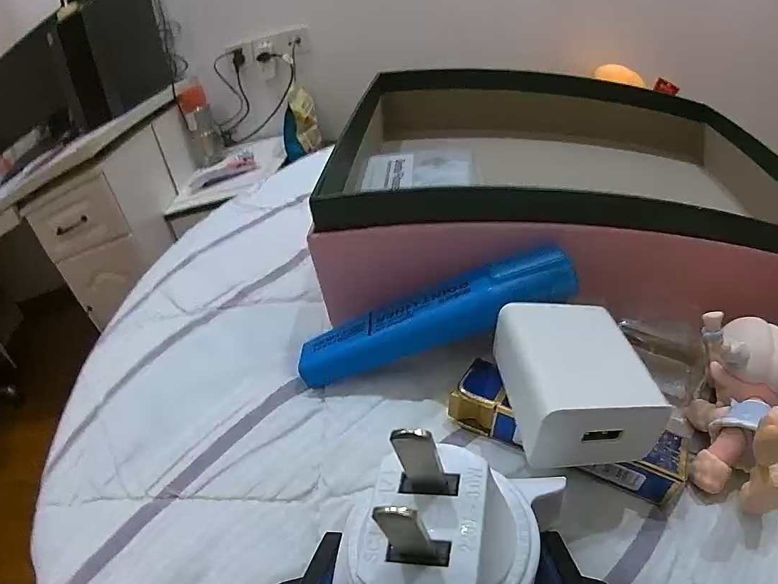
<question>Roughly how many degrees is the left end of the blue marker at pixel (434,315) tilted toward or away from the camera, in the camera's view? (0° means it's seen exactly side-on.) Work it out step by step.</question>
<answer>Ends: left (298,375); right (572,263)
Axis, right to left (right, down, forward): x=-0.90, y=0.40, z=0.17
Result: away by 7 deg</answer>
